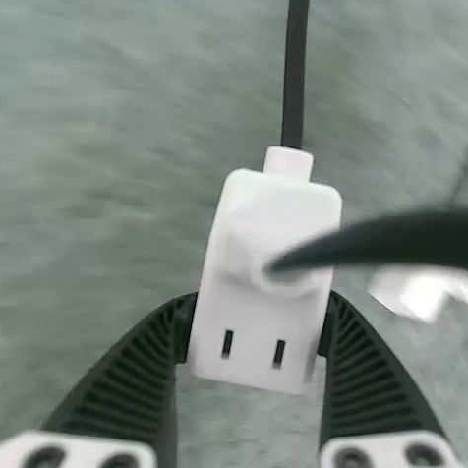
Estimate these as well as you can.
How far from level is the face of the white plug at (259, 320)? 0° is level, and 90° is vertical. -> 14 degrees
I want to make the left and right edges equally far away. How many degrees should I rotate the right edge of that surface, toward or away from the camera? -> Turn it 1 degree away from the camera
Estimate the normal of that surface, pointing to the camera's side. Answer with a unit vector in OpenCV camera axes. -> x=-0.08, y=0.02, z=-1.00
